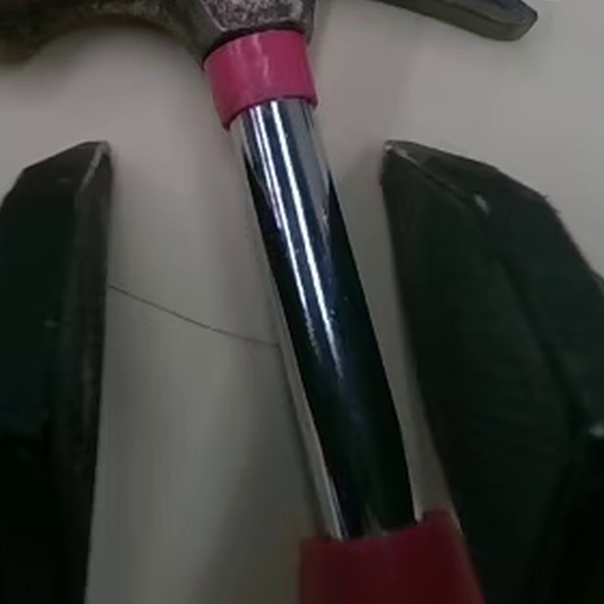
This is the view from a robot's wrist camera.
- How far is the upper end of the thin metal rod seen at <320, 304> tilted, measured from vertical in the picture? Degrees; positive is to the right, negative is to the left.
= -13
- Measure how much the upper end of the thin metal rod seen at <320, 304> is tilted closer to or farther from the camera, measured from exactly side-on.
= 4 deg farther from the camera
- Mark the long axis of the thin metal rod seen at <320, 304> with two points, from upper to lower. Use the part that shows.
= <272, 101> and <374, 533>
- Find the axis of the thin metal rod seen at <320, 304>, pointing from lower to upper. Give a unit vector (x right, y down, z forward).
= x=-0.21, y=-0.97, z=0.08
